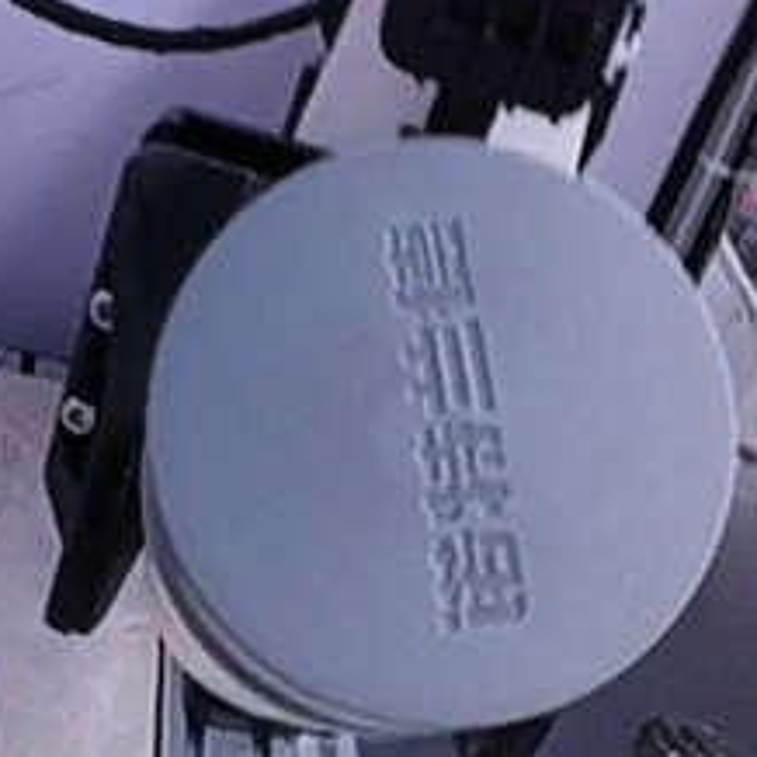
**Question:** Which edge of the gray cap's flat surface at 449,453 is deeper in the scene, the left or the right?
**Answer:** The right edge.

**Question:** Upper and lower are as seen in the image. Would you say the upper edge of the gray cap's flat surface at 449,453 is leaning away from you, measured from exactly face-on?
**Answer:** Yes.

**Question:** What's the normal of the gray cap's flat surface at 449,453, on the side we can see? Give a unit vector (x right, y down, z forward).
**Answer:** x=0.16, y=-0.21, z=-0.96

